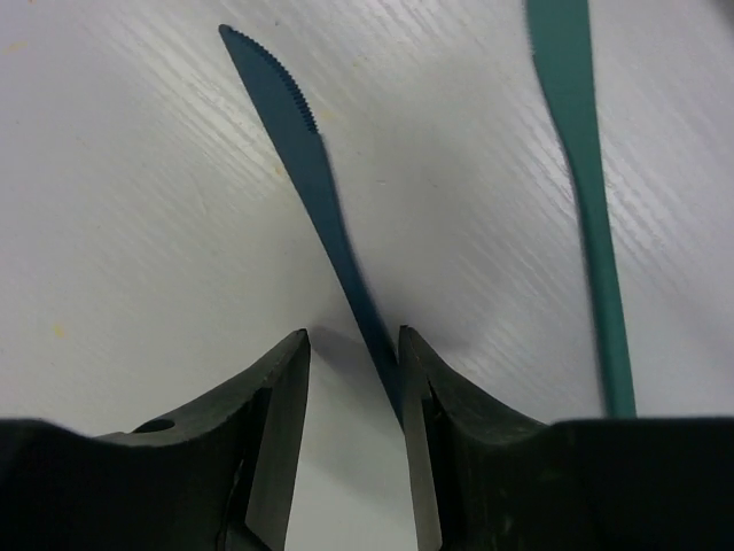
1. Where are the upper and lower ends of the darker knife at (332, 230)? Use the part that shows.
(245, 15) and (411, 422)
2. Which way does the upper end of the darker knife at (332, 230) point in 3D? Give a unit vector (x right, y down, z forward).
x=-0.35, y=-0.89, z=-0.30
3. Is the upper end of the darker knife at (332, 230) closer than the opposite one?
yes
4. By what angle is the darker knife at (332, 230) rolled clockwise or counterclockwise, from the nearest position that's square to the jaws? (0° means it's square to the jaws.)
23° counterclockwise
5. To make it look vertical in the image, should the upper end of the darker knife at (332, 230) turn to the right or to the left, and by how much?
turn it 22° to the right
